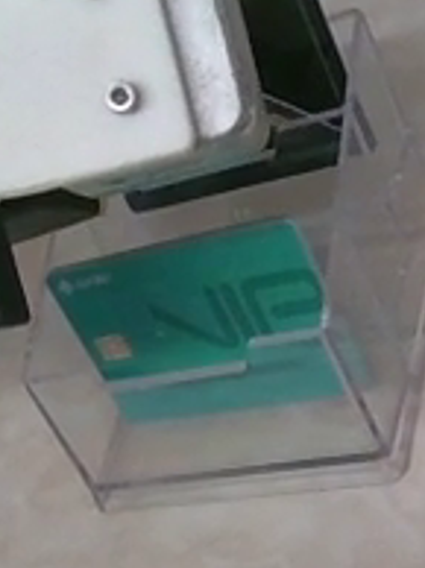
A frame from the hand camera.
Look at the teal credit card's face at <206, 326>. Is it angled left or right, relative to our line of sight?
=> Left
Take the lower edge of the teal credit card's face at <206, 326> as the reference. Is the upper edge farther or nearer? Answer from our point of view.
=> Nearer
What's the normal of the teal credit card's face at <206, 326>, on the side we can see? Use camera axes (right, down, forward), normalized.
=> (-0.42, 0.51, -0.75)
